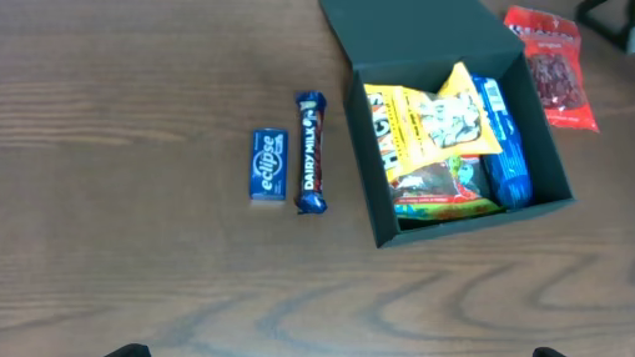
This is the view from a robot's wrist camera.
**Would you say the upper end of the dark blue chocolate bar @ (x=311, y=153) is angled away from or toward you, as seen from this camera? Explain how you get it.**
Ends: upper (x=311, y=91); lower (x=310, y=212)
Axis, lower to upper (right, down, forward): (0.00, -0.94, 0.34)
Result: away

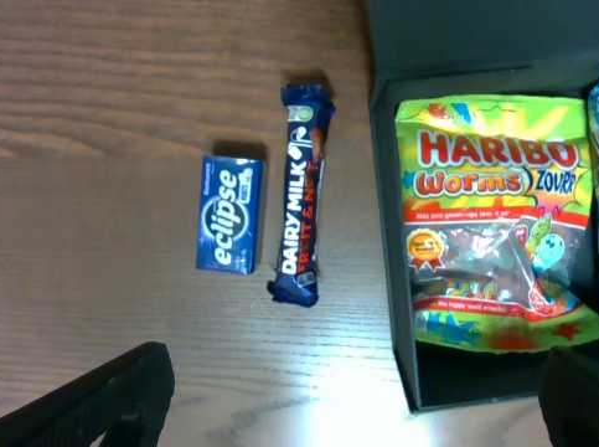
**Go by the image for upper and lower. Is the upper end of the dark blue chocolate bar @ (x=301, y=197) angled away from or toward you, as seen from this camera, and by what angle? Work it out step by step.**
Ends: upper (x=308, y=85); lower (x=296, y=305)
Axis, lower to upper (right, down, forward): (0.05, -0.99, -0.14)
Result: 4 degrees toward

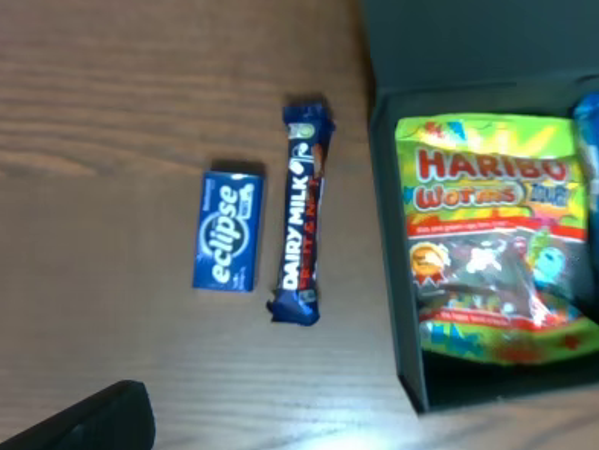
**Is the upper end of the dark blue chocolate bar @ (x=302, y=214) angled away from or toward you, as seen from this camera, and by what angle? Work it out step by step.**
Ends: upper (x=312, y=103); lower (x=293, y=325)
Axis, lower to upper (right, down, forward): (0.09, -1.00, 0.03)
Result: 3 degrees away

